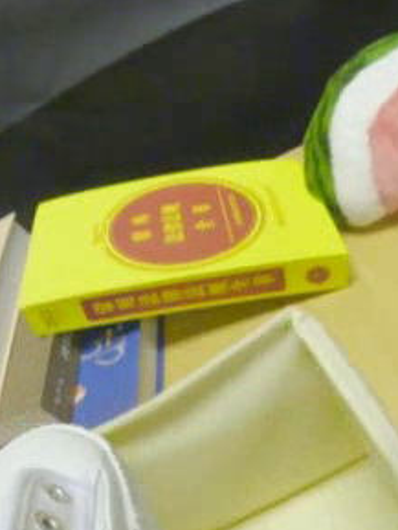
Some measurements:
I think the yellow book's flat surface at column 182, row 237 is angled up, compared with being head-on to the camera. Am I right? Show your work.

Normal (right, down, forward): [-0.13, -0.72, -0.68]
Result: yes

